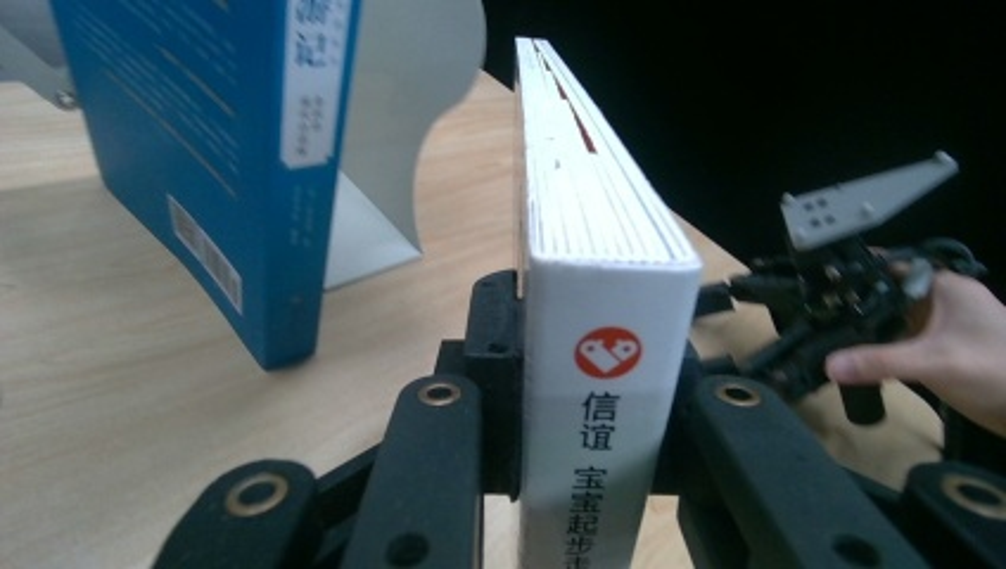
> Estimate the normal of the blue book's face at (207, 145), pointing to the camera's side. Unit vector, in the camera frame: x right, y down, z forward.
[-0.61, 0.38, -0.69]
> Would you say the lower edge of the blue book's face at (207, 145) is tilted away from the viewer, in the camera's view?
yes
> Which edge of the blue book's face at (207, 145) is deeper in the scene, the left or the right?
left
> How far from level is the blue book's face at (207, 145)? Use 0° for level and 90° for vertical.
89°
